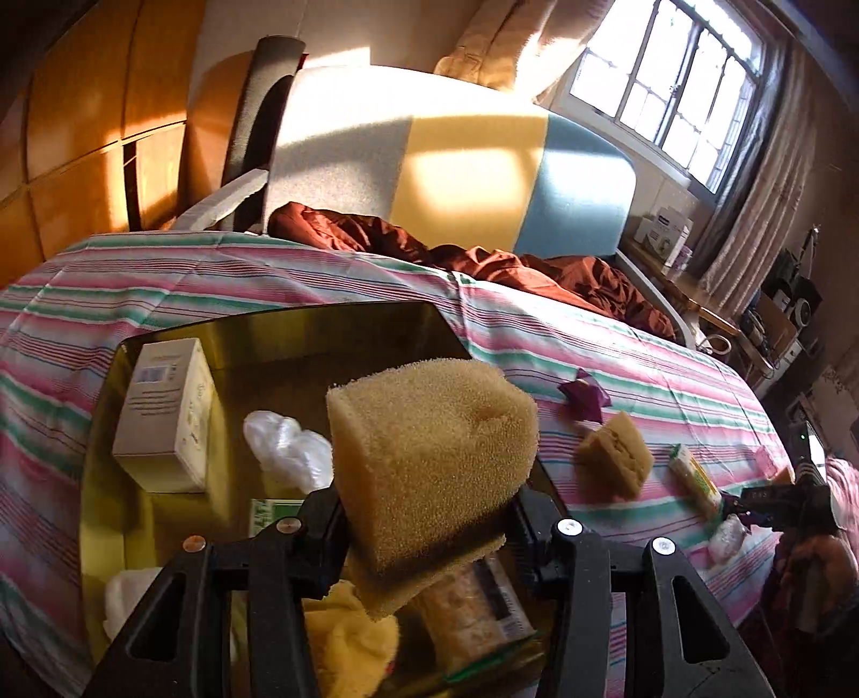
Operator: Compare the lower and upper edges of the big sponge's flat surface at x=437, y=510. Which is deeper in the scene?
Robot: lower
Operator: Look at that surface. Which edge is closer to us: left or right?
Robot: left
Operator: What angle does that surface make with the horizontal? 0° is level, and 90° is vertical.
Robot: 57 deg
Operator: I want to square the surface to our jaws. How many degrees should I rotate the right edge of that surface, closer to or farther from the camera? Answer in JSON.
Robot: {"turn": "closer", "degrees": 23}
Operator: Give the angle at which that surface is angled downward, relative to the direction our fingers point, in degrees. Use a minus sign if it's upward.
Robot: 2
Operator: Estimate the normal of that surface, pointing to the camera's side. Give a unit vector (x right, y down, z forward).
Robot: [0.41, 0.20, -0.89]
